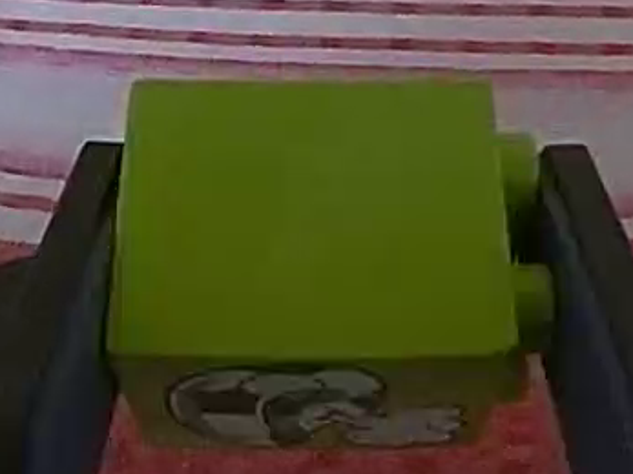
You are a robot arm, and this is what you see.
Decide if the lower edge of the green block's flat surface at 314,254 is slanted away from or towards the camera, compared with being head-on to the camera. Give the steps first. Normal (right, down, forward): x=-0.01, y=-0.36, z=-0.93
Result: towards
